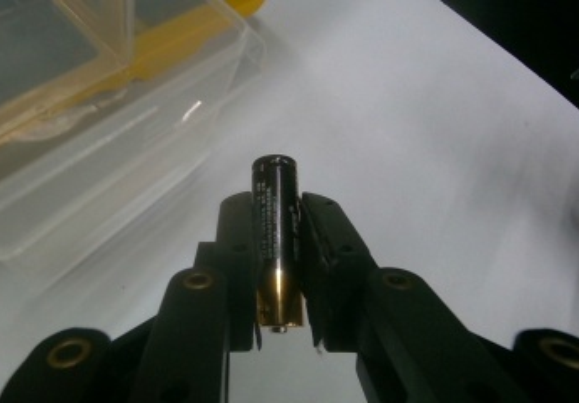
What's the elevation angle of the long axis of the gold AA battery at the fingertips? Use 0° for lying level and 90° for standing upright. 5 deg.
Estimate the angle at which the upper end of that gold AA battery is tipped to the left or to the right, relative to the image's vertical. 0 deg.
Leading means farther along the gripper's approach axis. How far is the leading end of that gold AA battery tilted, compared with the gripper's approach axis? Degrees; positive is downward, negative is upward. -52
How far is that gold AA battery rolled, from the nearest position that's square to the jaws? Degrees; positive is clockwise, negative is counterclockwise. 2
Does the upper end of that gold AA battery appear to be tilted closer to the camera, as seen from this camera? No.
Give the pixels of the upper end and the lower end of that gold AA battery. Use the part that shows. (276, 155) and (277, 331)
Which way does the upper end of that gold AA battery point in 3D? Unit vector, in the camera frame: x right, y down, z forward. (-0.02, -0.94, 0.34)
